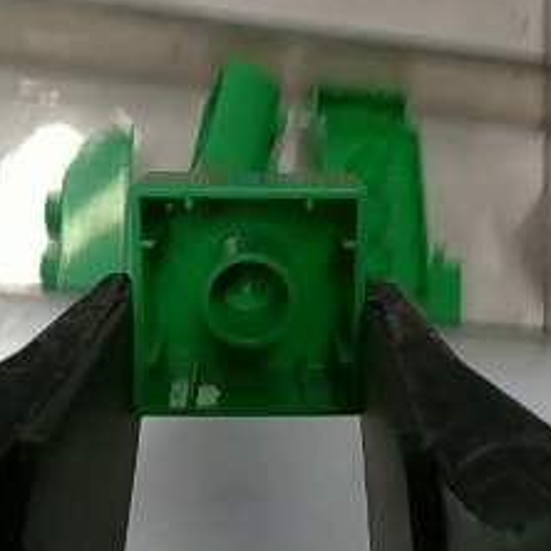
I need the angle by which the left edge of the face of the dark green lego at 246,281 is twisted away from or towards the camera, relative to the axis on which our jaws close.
5 degrees towards the camera.
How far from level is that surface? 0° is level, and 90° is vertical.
21 degrees.
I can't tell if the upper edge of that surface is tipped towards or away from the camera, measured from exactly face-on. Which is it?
Towards the camera.
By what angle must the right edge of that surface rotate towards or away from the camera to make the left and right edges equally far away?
Turn it 2 degrees towards the camera.
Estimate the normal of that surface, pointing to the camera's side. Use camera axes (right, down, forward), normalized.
[0.06, 0.24, -0.97]
